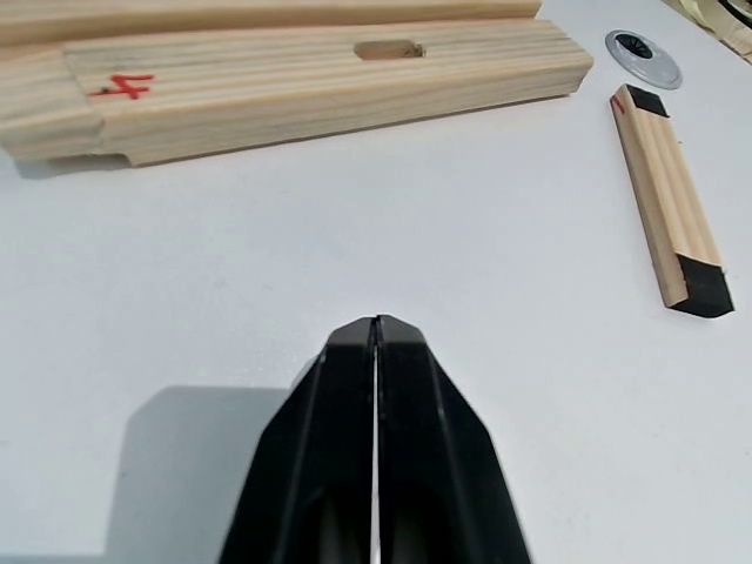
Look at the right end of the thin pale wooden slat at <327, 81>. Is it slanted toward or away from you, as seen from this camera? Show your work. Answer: Ends: right <593, 52>; left <46, 118>
Axis, left to right (right, down, forward): [0.88, -0.30, 0.37]
Result: Away from me.
